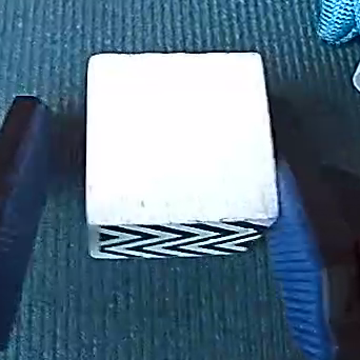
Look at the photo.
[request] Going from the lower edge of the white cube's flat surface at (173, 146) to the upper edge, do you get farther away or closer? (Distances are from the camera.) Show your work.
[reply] Normal (right, down, forward): [0.11, -0.28, -0.95]
Result: farther away
